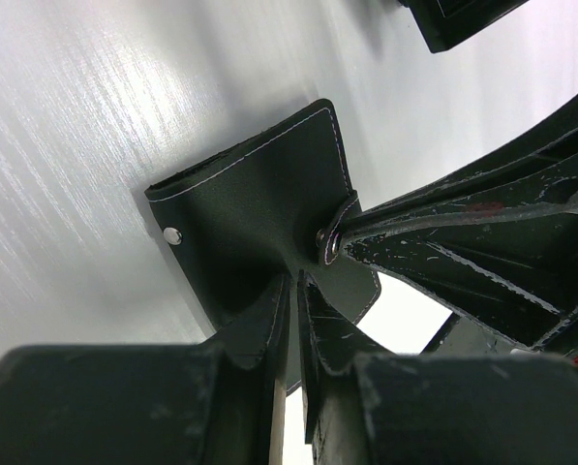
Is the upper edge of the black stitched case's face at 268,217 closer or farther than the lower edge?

closer

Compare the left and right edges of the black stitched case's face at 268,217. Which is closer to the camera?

the left edge

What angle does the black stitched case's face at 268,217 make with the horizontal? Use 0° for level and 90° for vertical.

1°

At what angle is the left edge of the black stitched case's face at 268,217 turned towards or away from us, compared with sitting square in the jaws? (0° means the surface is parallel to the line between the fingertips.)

towards us by 41°

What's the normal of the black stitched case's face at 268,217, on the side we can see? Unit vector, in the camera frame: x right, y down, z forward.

x=0.64, y=0.21, z=-0.74

